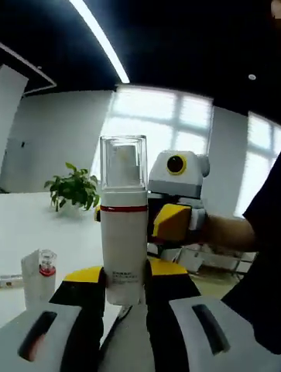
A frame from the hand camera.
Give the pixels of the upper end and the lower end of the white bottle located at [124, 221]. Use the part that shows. [121, 136] and [127, 304]
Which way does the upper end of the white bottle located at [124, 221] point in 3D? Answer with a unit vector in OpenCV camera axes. [-0.04, -1.00, -0.01]
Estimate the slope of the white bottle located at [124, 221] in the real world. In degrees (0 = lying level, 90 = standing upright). 74 degrees
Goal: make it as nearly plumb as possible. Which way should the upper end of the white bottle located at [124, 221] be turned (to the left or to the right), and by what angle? turn it right by 16 degrees
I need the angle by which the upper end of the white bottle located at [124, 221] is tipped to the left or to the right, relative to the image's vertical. left by 2 degrees
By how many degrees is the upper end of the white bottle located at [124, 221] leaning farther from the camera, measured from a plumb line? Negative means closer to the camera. 2
